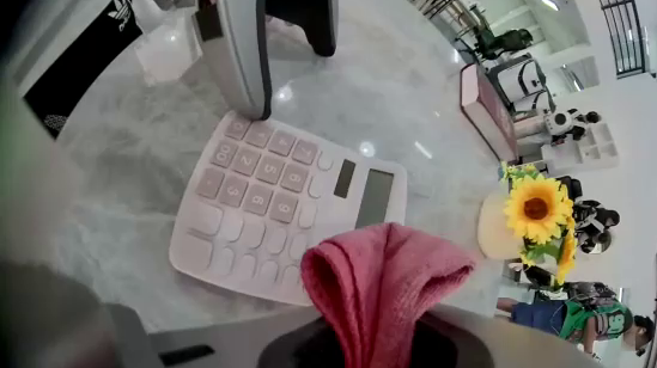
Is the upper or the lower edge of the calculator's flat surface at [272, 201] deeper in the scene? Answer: upper
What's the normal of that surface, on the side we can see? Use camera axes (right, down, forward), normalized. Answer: [0.20, -0.28, -0.94]
